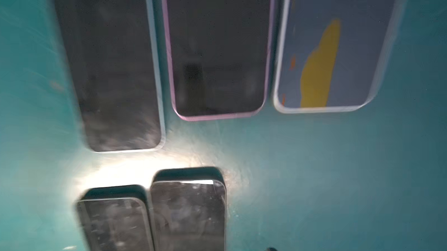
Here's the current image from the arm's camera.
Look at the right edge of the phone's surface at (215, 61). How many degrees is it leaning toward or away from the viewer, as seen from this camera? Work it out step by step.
Normal (right, down, forward): x=0.17, y=0.22, z=-0.96
Result: away by 7°
